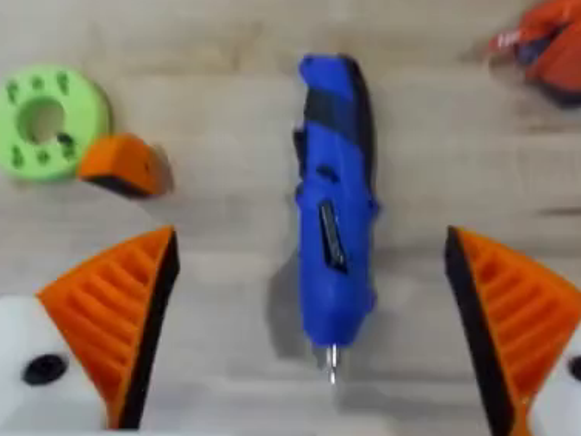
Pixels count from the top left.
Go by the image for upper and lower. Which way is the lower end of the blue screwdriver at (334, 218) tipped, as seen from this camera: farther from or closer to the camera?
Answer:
closer
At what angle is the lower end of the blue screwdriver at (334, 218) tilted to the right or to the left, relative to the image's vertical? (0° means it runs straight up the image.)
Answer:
left by 2 deg
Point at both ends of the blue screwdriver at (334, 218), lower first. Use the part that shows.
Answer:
(329, 382) and (339, 54)
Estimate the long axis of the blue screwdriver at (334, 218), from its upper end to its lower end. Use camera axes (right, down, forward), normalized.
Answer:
[-0.05, 0.98, -0.17]
